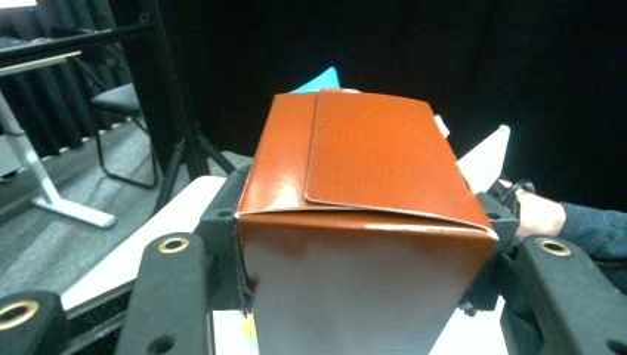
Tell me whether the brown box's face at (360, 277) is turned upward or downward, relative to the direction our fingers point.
down
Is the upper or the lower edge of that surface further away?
lower
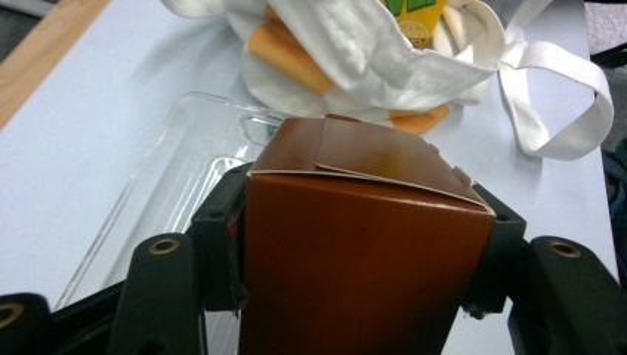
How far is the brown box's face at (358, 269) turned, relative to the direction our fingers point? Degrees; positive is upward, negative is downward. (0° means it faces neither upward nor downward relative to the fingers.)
-1
